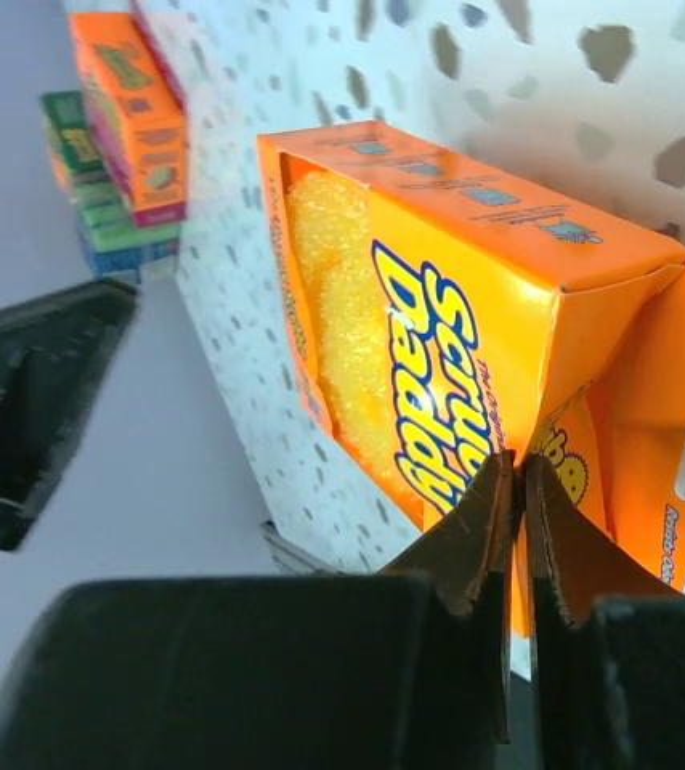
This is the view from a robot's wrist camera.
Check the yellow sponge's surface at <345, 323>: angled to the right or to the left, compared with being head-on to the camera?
Left.
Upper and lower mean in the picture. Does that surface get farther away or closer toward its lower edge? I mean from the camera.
Farther away.
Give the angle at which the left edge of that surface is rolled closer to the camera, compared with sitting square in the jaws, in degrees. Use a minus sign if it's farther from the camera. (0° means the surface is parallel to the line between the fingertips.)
-46
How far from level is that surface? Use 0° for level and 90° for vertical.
3 deg.
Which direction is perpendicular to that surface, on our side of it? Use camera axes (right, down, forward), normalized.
[-0.87, 0.33, -0.38]
